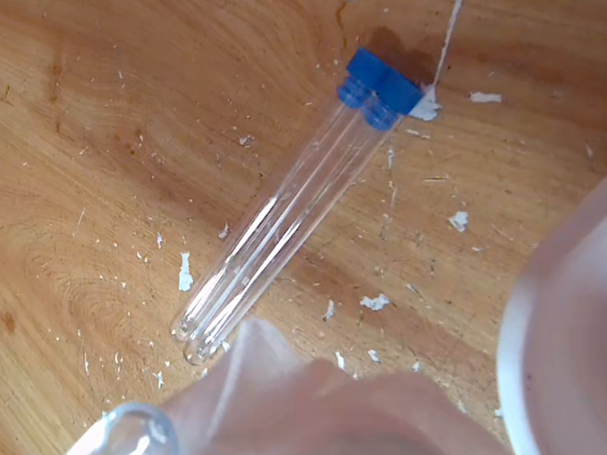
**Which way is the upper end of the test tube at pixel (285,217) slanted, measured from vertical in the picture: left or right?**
right

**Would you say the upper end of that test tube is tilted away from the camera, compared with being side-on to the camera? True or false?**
false

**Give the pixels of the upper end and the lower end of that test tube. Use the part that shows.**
(395,70) and (182,354)

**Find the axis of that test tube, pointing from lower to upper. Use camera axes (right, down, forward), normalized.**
[0.59, -0.72, -0.36]

